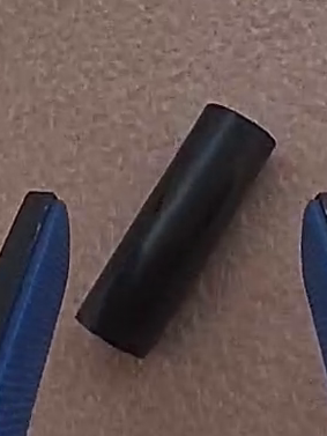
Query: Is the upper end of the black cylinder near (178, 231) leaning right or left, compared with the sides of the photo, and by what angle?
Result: 30 deg right.
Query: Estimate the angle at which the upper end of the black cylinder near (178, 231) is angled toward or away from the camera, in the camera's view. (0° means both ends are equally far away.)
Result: 3 deg away.
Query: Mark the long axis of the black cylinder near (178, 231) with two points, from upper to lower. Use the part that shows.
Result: (243, 116) and (110, 344)
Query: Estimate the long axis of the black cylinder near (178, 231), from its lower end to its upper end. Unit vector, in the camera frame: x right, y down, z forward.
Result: x=0.50, y=-0.86, z=0.05
